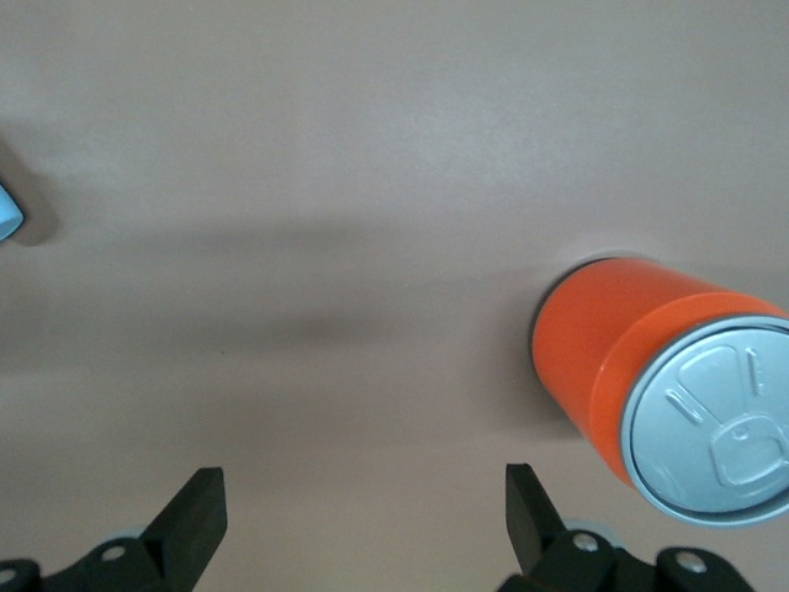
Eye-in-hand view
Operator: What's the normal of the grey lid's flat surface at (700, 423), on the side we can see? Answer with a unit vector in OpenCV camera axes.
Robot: (-0.03, 0.25, -0.97)
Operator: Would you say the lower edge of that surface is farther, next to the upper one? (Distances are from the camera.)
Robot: Yes.
